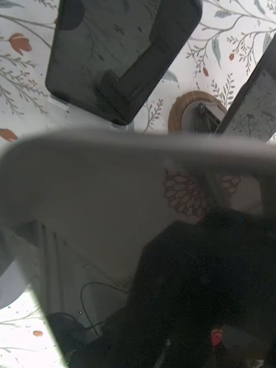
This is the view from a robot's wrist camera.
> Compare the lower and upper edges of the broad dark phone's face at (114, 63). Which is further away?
The lower edge.
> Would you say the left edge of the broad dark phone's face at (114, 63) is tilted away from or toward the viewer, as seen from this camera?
Away.
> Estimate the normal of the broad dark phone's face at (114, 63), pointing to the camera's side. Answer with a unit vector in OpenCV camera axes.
[-0.13, 0.91, -0.40]
